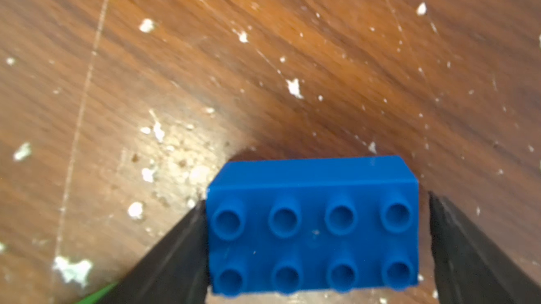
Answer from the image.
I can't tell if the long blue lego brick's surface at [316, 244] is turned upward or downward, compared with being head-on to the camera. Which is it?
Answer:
down
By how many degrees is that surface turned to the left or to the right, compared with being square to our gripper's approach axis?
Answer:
1° right
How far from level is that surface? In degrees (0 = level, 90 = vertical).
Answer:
4°
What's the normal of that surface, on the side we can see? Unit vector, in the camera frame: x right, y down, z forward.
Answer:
x=-0.14, y=0.27, z=-0.95
